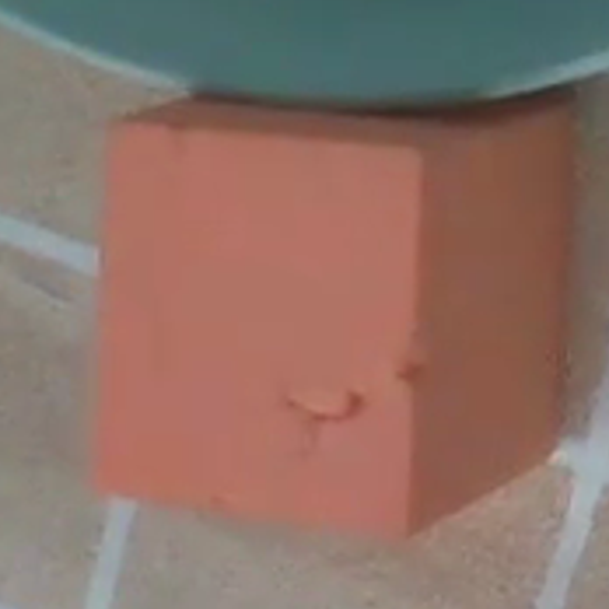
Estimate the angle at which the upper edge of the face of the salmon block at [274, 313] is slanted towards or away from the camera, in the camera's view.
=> towards by 13°
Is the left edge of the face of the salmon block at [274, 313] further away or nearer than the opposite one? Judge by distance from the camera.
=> further away
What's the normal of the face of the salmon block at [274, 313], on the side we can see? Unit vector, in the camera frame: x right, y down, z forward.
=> (-0.46, 0.19, -0.87)
